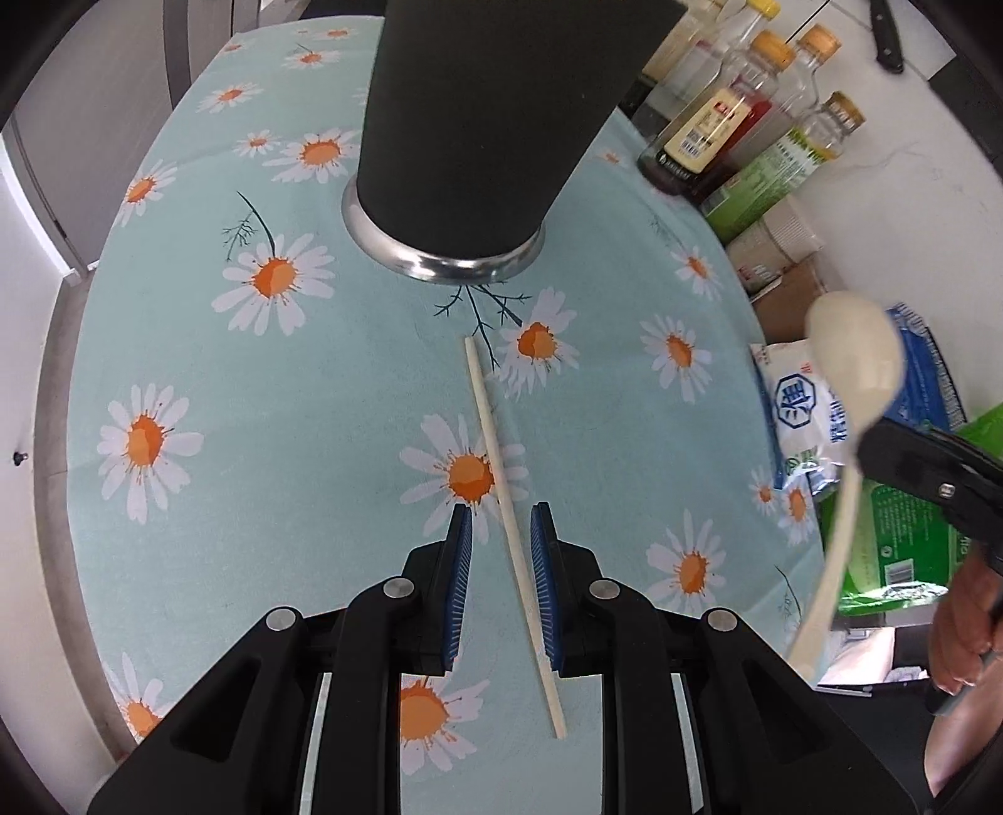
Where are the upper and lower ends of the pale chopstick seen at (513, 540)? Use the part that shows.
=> (468, 336) and (561, 739)
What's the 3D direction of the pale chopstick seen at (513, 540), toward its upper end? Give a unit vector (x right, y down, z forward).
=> (-0.22, -0.94, 0.24)
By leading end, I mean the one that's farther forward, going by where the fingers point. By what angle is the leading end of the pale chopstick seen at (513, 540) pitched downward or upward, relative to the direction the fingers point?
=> 62 degrees up
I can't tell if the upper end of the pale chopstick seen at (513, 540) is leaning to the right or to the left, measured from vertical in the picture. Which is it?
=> left
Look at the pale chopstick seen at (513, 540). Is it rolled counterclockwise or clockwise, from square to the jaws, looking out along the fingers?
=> CCW
